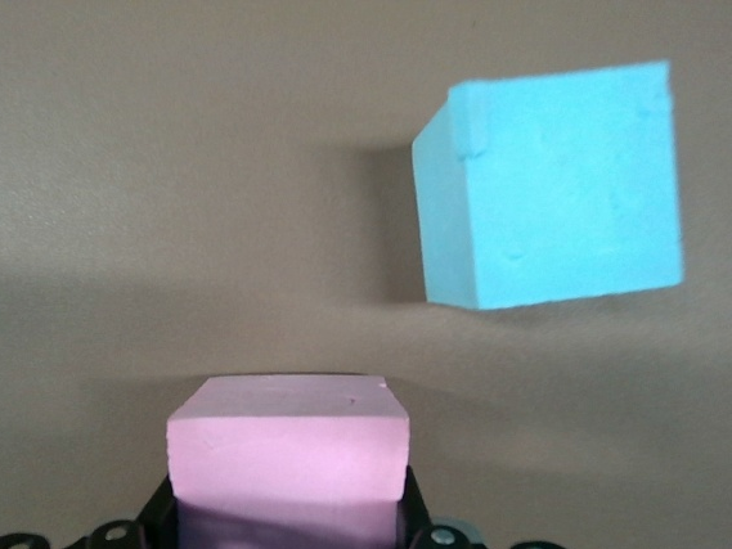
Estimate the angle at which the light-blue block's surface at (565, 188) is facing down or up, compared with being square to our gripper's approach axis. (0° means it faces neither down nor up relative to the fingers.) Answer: 0 degrees
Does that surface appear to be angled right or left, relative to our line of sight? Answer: right
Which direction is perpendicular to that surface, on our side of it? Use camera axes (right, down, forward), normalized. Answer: x=0.15, y=0.01, z=-0.99
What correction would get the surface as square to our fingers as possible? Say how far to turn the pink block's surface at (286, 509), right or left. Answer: turn it 2 degrees left
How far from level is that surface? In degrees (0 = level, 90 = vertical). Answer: 2 degrees
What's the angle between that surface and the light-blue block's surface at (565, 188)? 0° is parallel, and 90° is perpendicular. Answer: 2 degrees
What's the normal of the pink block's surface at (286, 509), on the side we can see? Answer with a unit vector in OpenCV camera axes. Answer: x=0.11, y=0.01, z=-0.99
